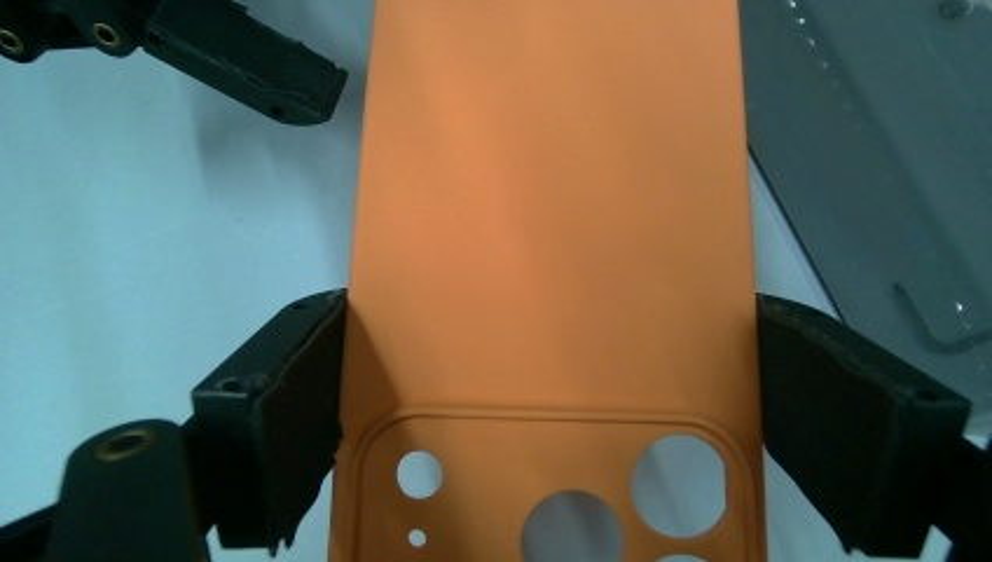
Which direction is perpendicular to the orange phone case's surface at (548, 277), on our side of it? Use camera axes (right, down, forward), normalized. (-0.01, -0.20, -0.98)
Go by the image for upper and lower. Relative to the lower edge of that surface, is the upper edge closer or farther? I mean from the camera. Farther
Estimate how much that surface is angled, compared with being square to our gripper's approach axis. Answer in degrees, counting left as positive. 2
